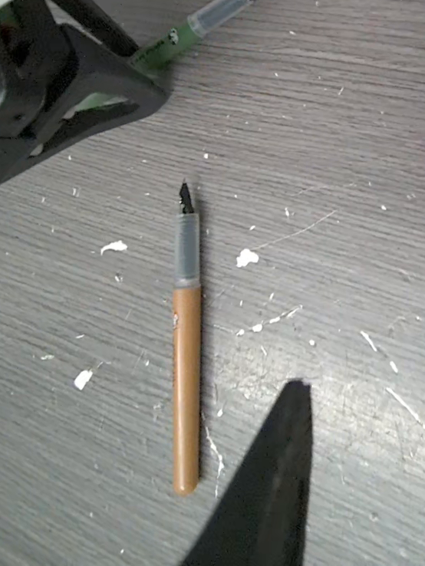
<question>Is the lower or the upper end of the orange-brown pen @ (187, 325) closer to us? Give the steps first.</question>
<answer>Ends: upper (187, 182); lower (187, 495)
Axis, lower to upper (right, down, forward): x=-0.05, y=-0.99, z=-0.13
Result: the upper end</answer>
